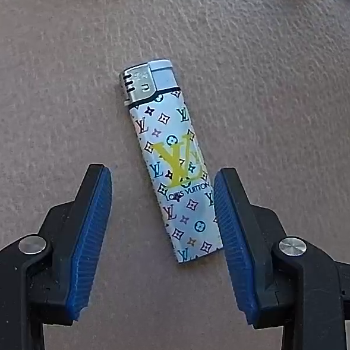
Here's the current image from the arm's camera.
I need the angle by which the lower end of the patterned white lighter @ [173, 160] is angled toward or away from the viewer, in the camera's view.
Toward the viewer by 2°.
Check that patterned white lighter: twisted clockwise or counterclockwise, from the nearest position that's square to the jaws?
Counterclockwise.
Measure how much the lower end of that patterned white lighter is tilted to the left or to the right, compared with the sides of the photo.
To the right by 18°.
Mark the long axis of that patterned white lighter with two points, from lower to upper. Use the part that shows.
[205, 256] and [142, 63]
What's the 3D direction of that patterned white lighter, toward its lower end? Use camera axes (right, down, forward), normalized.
[0.31, 0.95, 0.00]
